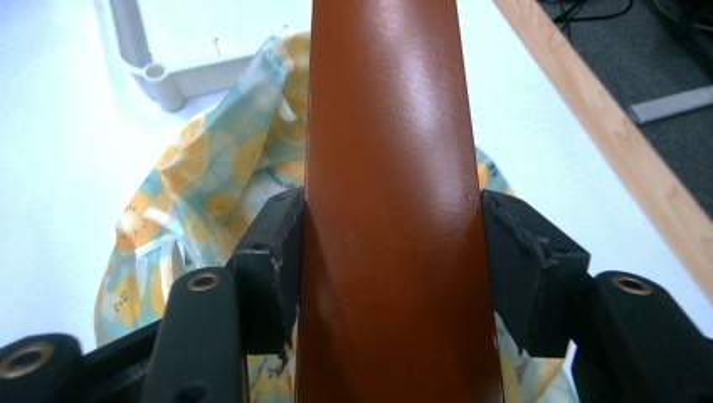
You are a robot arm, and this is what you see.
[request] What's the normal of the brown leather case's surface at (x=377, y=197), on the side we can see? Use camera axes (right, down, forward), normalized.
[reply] [0.00, -0.28, -0.96]
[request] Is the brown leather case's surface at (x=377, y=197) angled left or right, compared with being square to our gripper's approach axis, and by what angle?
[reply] 0°
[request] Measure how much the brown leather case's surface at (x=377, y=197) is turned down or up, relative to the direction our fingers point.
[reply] 34° up
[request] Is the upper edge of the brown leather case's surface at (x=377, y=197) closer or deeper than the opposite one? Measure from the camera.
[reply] Deeper
